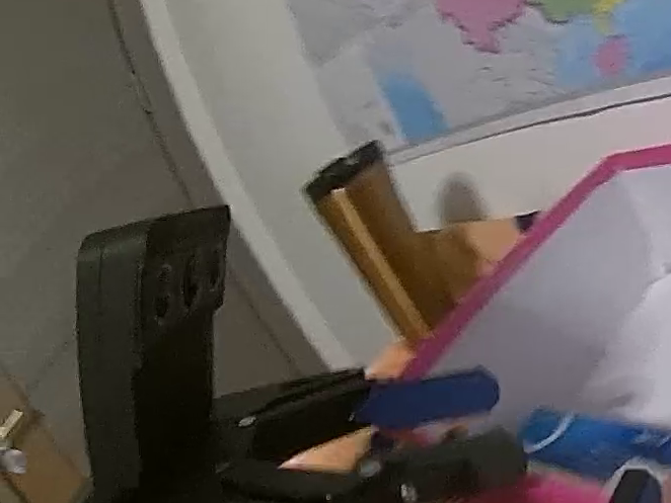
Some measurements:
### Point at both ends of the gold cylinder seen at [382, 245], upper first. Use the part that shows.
[335, 159] and [434, 329]

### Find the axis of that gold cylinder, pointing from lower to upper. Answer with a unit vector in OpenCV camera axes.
(-0.55, -0.79, -0.26)

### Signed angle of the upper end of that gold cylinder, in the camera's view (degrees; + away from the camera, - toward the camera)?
-18

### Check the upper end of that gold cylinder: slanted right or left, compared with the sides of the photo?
Left

